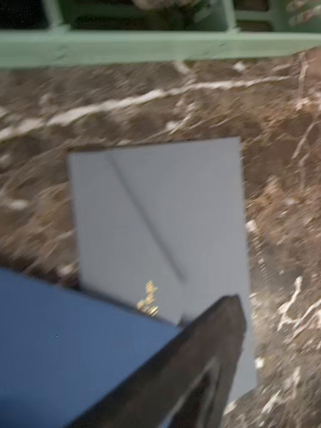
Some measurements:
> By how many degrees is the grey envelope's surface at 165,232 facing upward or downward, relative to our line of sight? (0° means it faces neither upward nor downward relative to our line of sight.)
down by 12°
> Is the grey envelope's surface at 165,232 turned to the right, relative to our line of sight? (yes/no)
yes
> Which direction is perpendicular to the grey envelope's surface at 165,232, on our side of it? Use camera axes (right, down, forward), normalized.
(0.18, 0.17, -0.97)
